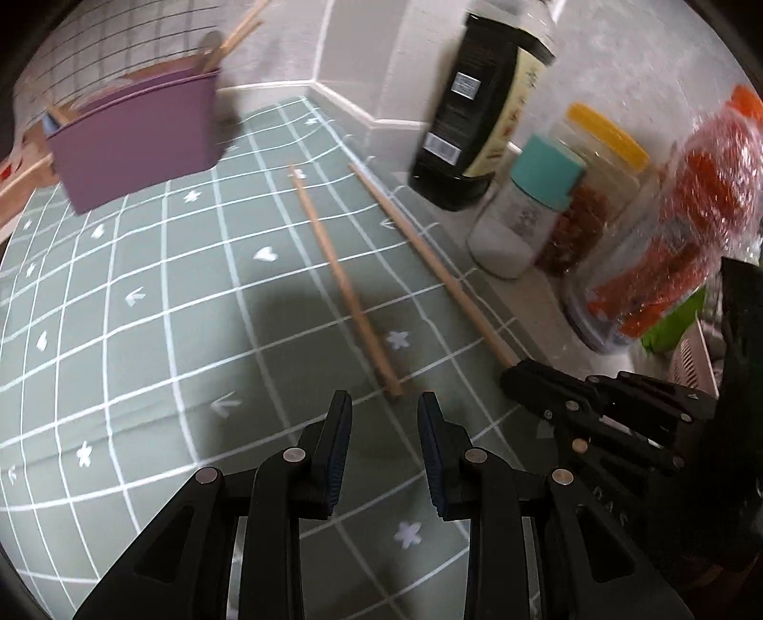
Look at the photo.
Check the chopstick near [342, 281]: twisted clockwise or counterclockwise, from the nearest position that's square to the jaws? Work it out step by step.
Ends: upper [290, 165]; lower [397, 396]
Axis, lower to upper (right, down, forward): (-0.41, -0.78, 0.47)
Fingers: (-0.01, -0.22, 0.97)
Result: counterclockwise
